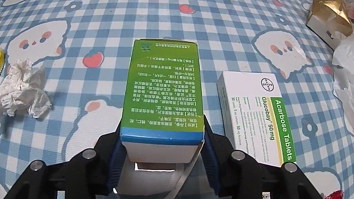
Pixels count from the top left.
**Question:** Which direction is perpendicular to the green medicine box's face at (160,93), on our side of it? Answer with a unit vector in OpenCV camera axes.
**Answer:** (0.14, -0.45, -0.88)

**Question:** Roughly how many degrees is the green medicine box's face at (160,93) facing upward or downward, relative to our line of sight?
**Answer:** Up by 29°

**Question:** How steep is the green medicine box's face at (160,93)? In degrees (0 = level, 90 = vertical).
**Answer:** 1°

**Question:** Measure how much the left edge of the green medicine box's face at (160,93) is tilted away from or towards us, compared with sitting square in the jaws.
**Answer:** Towards by 5°

